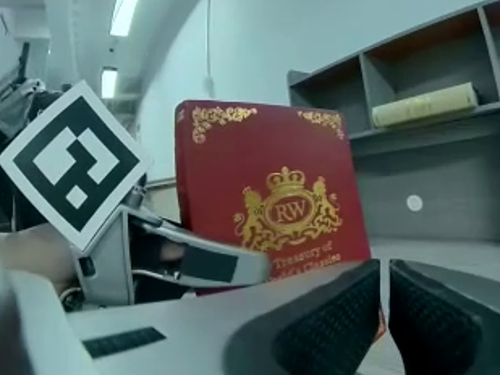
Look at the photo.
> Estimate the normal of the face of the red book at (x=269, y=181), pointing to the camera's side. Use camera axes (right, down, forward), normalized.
x=0.29, y=-0.01, z=-0.96
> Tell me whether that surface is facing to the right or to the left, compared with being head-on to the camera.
Right.
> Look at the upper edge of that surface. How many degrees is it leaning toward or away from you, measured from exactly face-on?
Away by 2 degrees.
